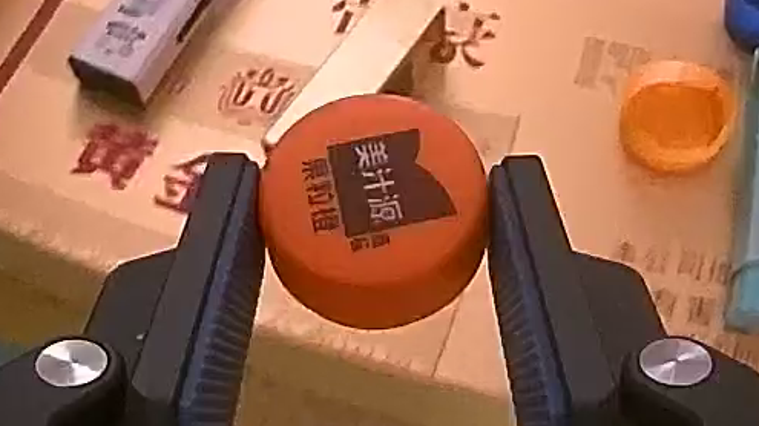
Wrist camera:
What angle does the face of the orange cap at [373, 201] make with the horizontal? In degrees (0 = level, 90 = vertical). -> 8 degrees
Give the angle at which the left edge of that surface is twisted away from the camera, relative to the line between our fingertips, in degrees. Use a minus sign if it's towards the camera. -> 3
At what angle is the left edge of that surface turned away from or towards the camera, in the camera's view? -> 3 degrees away
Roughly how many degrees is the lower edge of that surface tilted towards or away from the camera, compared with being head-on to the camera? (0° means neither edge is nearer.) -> 25 degrees towards
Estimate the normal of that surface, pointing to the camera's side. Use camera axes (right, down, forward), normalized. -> x=-0.05, y=-0.42, z=-0.91
